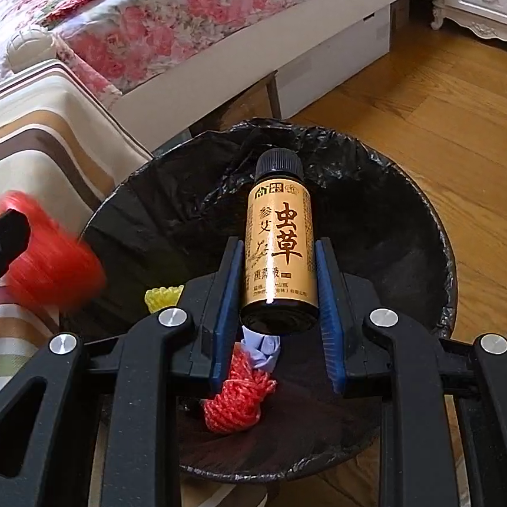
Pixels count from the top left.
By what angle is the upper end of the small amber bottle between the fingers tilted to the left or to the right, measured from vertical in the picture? 0°
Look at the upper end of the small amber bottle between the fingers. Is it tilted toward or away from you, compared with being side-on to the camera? away from me
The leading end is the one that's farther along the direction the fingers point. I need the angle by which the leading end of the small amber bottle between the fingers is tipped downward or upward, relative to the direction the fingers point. upward by 27°
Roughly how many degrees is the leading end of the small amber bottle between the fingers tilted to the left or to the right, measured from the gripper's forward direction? 0°
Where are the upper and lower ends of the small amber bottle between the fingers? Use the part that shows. (280, 148) and (279, 334)
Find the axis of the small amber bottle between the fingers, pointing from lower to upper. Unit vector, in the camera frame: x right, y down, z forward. [0.05, -0.83, 0.55]
